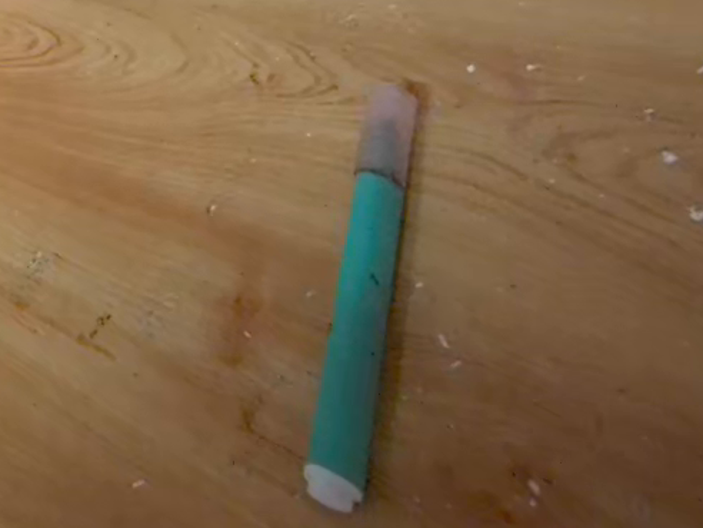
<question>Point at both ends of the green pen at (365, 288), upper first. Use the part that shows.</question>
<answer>(395, 87) and (331, 509)</answer>
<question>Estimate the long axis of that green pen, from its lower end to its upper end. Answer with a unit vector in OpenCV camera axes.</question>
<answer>[0.23, -0.88, 0.42]</answer>
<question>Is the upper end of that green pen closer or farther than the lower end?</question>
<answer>farther</answer>
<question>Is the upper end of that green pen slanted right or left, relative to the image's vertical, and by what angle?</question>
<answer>right by 9°</answer>
